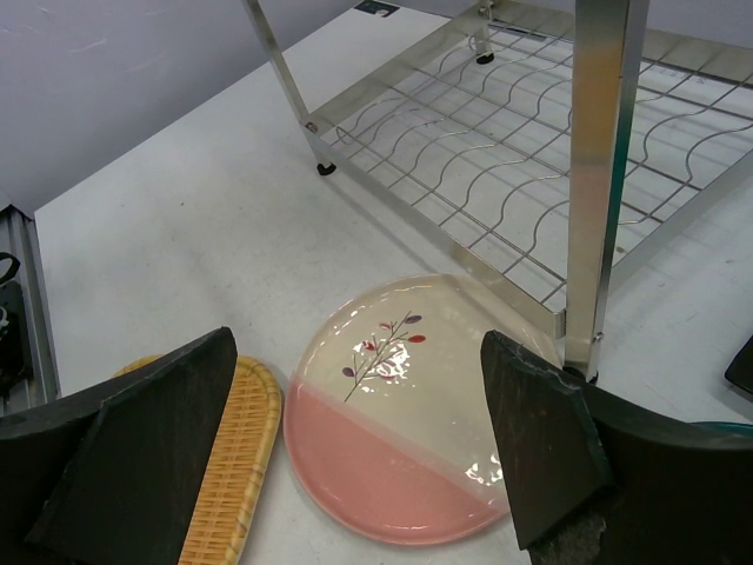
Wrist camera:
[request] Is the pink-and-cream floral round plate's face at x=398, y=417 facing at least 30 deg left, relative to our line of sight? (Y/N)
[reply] N
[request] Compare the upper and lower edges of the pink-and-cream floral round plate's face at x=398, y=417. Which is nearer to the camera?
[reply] lower
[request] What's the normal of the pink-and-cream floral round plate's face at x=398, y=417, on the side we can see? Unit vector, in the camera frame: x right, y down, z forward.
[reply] [-0.27, -0.60, -0.76]
